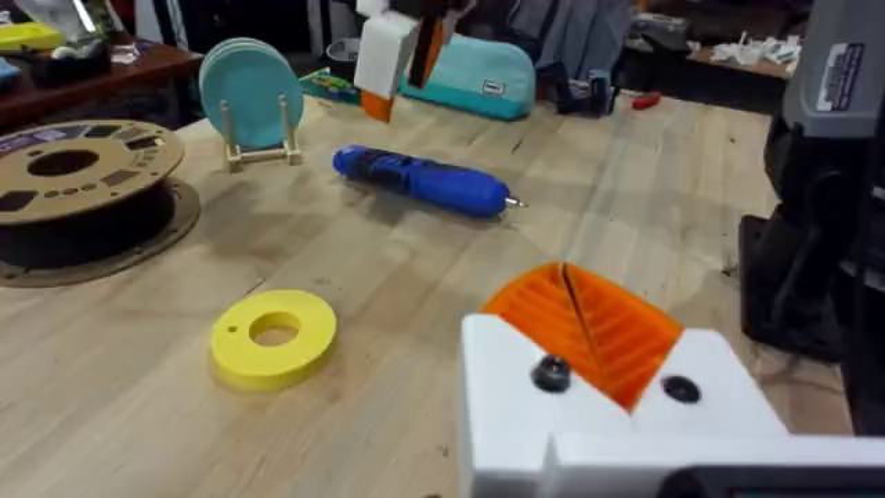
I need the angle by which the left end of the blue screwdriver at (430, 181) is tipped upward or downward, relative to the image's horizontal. 15° up
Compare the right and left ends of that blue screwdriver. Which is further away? left
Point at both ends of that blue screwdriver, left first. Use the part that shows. (334, 156) and (525, 206)
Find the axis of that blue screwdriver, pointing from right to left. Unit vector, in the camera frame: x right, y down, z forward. [-0.89, -0.28, 0.36]
